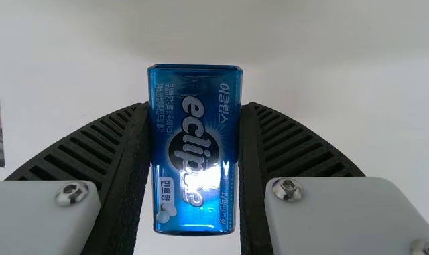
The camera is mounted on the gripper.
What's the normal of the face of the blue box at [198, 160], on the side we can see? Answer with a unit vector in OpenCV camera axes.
[-0.01, 0.23, -0.97]
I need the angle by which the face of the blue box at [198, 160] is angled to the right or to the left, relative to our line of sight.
left by 4°
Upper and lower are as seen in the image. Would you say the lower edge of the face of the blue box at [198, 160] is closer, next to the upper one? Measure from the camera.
no
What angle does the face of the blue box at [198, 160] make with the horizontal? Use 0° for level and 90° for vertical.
4°
